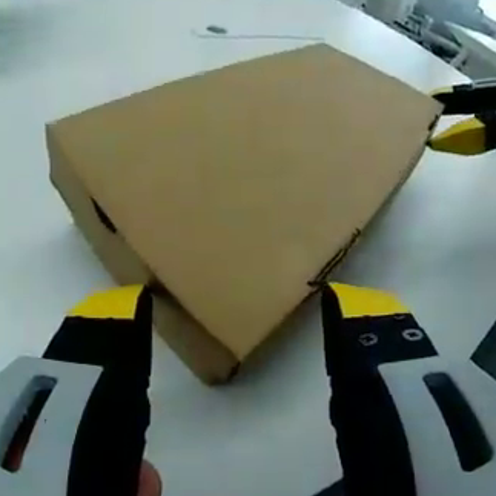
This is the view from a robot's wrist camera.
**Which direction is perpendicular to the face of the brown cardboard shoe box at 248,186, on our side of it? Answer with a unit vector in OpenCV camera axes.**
[0.20, -0.52, -0.83]

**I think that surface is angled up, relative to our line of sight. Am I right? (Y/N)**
Y

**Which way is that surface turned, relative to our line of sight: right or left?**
right

